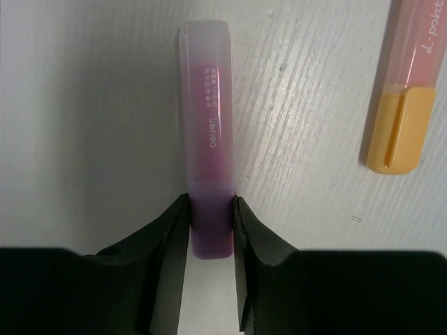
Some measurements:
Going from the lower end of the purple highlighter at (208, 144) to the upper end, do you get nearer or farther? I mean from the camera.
nearer

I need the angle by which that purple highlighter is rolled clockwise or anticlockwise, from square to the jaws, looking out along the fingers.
anticlockwise by 2°

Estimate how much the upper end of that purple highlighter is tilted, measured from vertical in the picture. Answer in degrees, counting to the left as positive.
2

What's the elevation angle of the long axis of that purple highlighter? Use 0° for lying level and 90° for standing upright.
5°

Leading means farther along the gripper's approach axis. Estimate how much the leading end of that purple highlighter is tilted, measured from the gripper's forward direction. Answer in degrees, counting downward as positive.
-52

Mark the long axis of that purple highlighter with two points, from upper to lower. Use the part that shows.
(205, 21) and (211, 258)

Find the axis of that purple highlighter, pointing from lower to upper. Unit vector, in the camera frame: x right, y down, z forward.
x=-0.01, y=-0.98, z=-0.21

